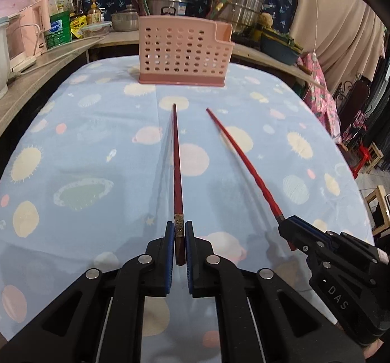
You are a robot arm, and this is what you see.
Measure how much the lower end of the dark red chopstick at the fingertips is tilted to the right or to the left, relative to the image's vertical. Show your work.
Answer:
Ends: lower (x=181, y=265); upper (x=174, y=104)
Result: to the right by 2°
